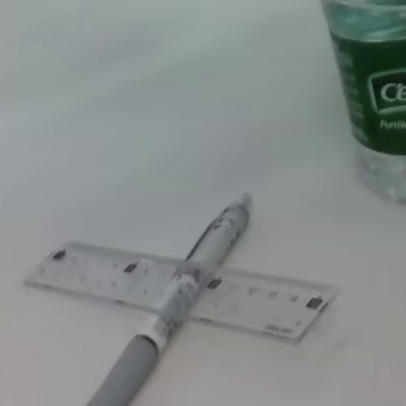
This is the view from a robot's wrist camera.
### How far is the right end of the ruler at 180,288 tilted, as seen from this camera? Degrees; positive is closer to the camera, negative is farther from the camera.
39

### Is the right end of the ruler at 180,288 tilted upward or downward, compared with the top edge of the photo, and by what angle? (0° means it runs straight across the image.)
11° downward.

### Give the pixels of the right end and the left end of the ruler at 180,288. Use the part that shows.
333,318 and 28,258

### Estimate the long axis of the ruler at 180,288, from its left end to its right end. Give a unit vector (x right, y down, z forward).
x=0.78, y=0.10, z=-0.61

